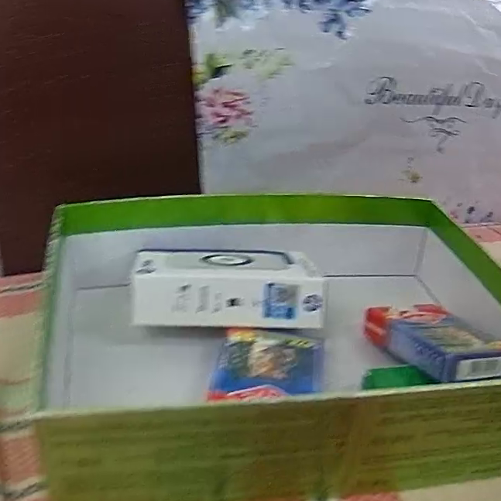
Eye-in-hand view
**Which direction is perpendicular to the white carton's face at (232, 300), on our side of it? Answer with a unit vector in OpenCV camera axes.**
(0.11, 0.16, -0.98)

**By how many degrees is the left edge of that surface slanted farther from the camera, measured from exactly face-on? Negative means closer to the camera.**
-5

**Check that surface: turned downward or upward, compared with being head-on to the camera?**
Downward.

